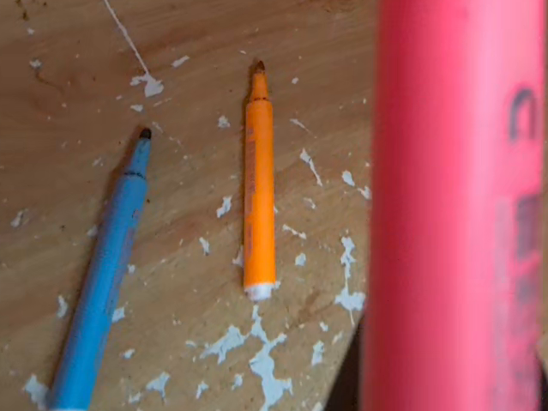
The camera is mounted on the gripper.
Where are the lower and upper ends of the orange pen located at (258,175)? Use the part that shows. (258,301) and (258,61)
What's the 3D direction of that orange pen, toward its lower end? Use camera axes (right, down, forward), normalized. (0.05, 0.97, -0.23)
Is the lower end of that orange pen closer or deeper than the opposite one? Closer.
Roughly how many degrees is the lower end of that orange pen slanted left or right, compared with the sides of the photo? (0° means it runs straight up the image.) 0 degrees.
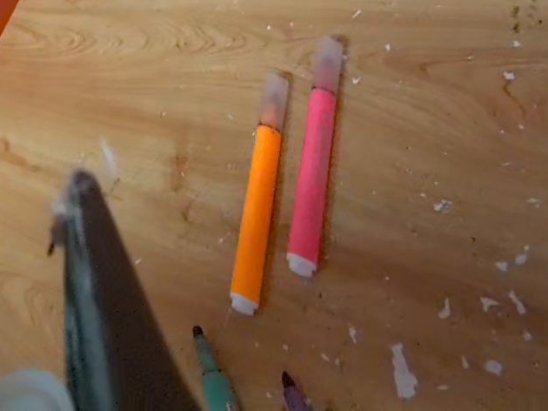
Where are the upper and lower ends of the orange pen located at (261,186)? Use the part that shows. (278,73) and (243,313)
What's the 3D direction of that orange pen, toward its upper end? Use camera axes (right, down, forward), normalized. (0.22, -0.93, 0.28)
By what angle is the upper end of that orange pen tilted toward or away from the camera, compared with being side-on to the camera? 18 degrees away from the camera.
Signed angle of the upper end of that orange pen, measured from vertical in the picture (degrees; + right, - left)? 8
